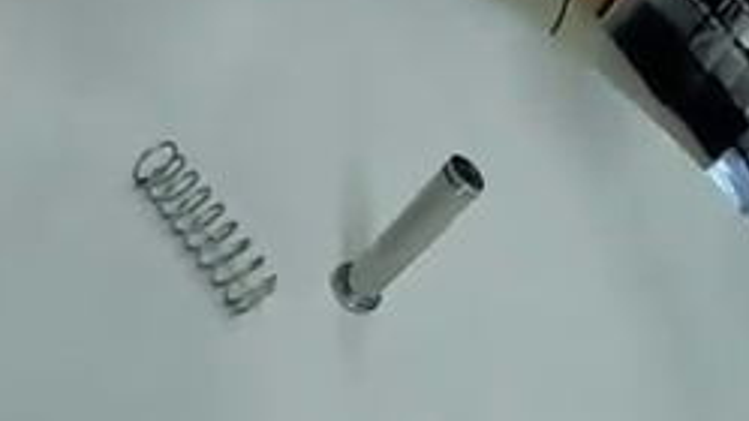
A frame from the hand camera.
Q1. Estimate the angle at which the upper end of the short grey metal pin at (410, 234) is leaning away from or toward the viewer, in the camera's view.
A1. Toward by 37°

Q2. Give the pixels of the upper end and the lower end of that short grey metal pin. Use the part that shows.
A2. (475, 165) and (341, 301)

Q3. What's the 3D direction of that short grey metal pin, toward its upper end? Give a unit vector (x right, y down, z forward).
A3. [0.54, -0.59, -0.60]

